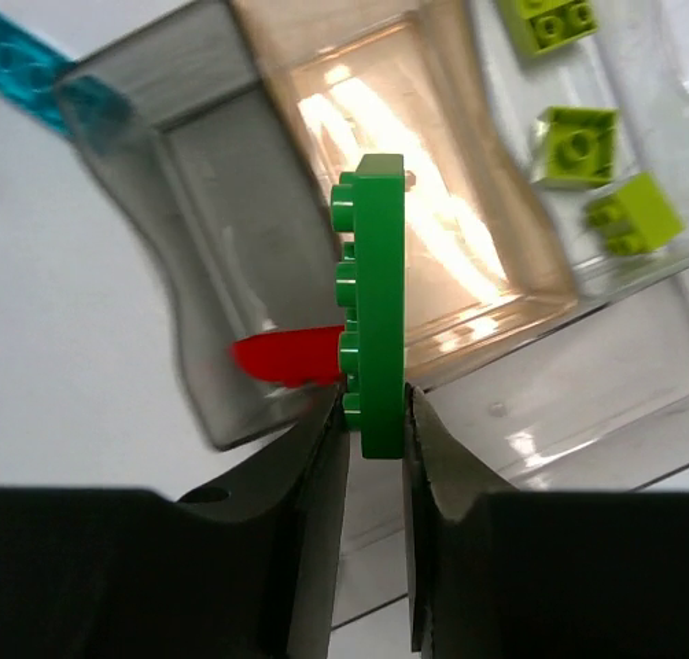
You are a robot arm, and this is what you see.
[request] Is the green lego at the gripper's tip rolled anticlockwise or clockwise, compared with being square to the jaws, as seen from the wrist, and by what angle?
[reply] 1 deg anticlockwise.
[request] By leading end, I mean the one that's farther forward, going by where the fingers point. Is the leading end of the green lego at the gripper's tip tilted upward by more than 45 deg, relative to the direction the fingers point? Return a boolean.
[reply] True
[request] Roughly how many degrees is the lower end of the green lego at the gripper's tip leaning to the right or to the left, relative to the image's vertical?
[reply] 2 deg right.
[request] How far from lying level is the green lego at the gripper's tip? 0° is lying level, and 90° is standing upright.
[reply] 19 deg.
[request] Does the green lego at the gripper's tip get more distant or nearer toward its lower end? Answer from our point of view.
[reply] More distant.
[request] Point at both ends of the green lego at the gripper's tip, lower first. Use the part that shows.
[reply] 378,458 and 369,154
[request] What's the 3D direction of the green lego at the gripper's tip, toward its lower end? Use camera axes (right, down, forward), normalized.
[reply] [0.05, 0.91, 0.41]
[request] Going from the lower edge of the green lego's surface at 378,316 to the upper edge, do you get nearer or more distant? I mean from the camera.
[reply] Nearer.
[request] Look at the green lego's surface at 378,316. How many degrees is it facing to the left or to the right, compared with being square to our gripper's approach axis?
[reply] 1 deg left.
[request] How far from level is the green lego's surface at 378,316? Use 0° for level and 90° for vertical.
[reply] 19 deg.
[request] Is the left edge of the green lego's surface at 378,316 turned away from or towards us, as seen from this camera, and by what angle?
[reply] 3 deg away.
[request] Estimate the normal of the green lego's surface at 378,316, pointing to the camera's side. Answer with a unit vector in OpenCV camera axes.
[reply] [-0.11, 0.42, -0.90]
